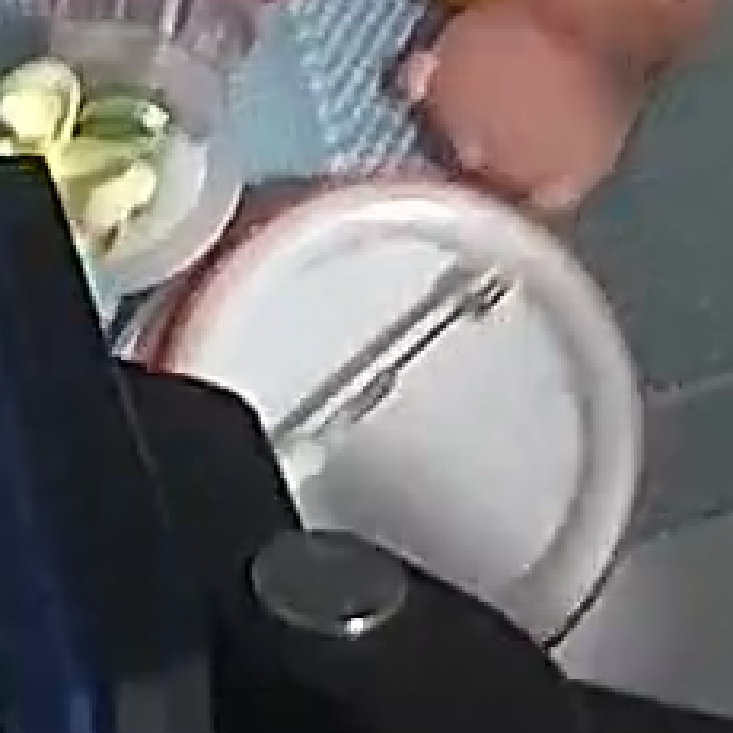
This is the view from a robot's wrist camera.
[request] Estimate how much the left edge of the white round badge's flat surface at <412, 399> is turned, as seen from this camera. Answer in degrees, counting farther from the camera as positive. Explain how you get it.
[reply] Normal (right, down, forward): x=0.43, y=-0.14, z=-0.89
Result: -27
